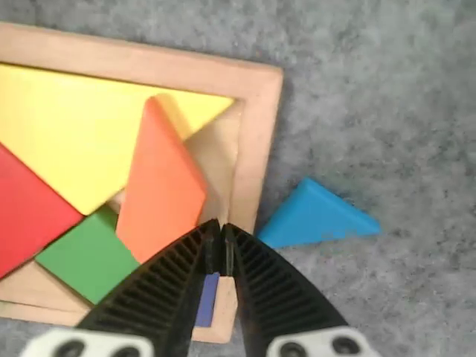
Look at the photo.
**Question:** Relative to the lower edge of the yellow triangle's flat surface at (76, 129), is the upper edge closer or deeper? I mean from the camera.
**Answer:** Closer.

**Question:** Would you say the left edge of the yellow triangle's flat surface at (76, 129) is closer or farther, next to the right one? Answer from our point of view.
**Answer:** Farther.

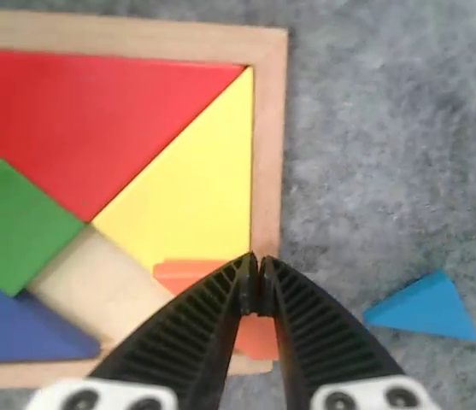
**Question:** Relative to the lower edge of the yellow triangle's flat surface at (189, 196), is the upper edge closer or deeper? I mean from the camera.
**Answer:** Closer.

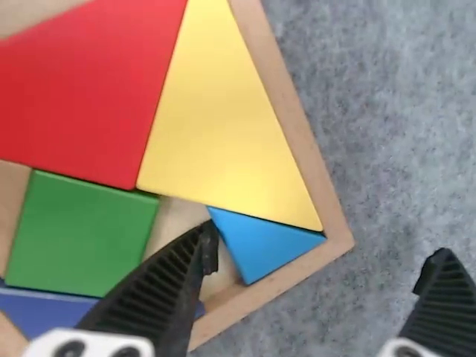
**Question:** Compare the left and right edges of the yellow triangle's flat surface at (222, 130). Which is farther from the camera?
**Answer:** Right.

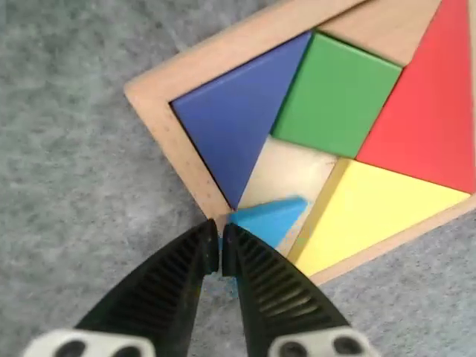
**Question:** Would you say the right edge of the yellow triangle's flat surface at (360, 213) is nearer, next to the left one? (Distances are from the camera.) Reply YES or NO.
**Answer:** NO

